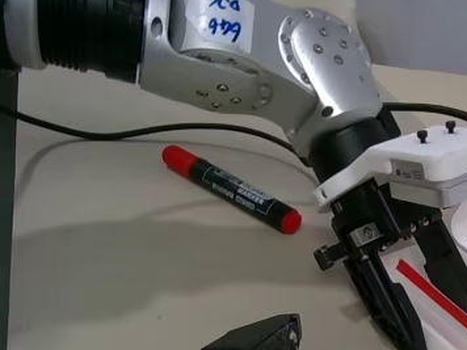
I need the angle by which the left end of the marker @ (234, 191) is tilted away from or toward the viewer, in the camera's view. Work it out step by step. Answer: Ends: left (163, 150); right (298, 228)
Axis, right to left (right, down, forward): [-0.72, -0.40, 0.57]
Result: 34 degrees away
